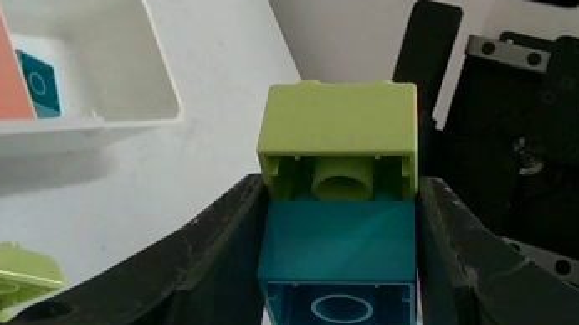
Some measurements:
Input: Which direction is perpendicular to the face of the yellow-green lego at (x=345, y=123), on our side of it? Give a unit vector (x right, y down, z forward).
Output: [-0.13, -0.62, -0.77]
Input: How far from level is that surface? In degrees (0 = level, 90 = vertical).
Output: 66 degrees
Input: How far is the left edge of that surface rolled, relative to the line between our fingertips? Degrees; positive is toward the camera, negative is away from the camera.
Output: -1
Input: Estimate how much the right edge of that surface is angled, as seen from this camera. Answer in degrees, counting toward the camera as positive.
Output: 5
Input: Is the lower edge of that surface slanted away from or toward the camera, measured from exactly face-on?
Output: Toward
